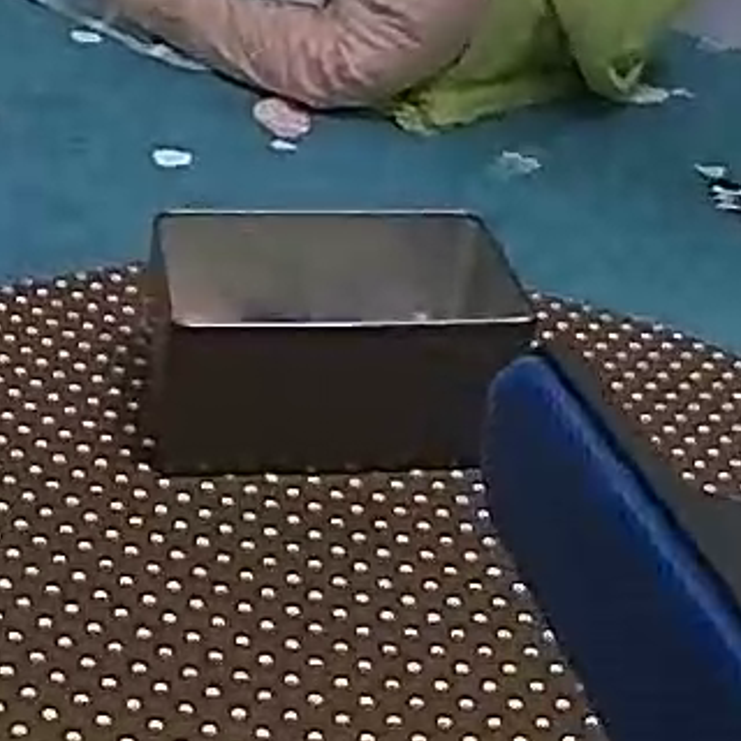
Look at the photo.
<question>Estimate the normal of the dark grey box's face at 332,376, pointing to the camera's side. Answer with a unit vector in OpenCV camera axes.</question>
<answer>(0.20, 0.55, -0.81)</answer>
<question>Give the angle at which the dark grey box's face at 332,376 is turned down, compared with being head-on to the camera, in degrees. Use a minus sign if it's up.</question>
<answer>34</answer>
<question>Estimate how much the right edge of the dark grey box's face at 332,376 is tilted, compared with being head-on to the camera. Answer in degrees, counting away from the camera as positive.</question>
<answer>12</answer>
